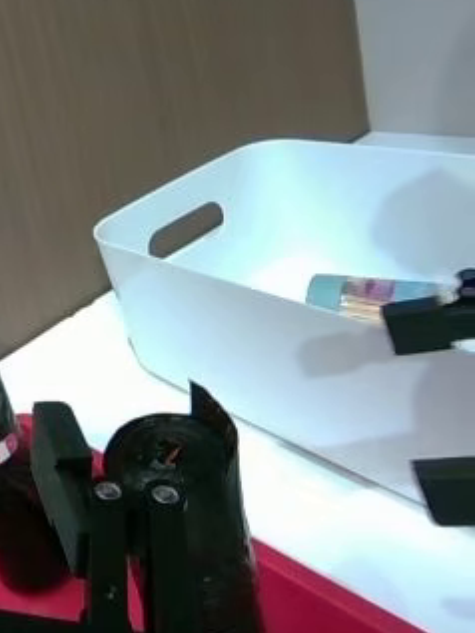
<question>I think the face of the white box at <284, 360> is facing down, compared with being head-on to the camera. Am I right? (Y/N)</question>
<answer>Y</answer>
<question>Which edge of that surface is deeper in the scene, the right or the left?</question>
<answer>left</answer>
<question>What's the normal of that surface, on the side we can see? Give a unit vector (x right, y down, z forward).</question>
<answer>(-0.61, 0.57, -0.55)</answer>
